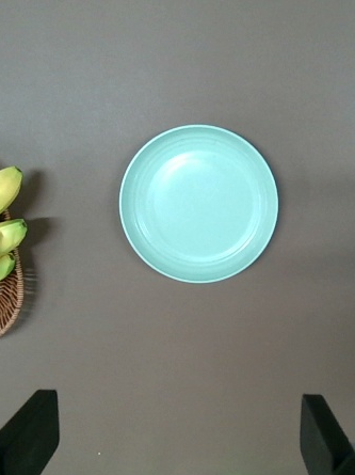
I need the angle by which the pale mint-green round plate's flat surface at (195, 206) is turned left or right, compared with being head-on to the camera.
left by 4°

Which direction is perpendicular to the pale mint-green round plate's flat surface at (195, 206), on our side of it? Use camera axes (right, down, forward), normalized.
(-0.11, 0.21, -0.97)

